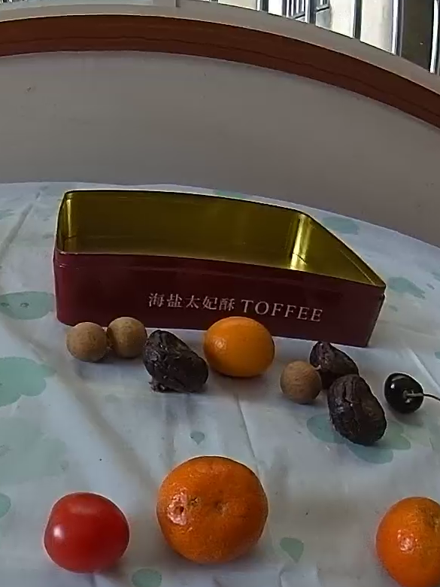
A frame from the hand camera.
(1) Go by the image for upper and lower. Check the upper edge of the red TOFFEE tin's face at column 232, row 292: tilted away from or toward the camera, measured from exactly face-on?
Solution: Toward the camera.
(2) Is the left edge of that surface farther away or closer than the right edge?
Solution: Closer.
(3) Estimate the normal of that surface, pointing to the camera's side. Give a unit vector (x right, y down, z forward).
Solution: x=0.23, y=0.42, z=-0.88
